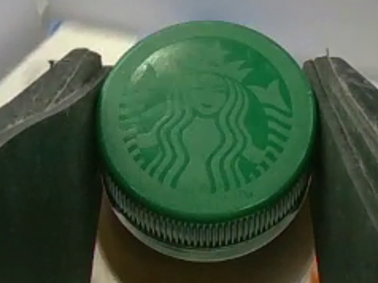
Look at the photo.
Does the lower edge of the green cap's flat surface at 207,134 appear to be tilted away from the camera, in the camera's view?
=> No
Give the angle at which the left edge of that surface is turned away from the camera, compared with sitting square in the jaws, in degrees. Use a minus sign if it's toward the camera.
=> 1
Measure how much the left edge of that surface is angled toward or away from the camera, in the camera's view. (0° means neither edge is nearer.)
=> 2 degrees away from the camera
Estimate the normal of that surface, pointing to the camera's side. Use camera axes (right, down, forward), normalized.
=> [-0.05, -0.40, -0.92]
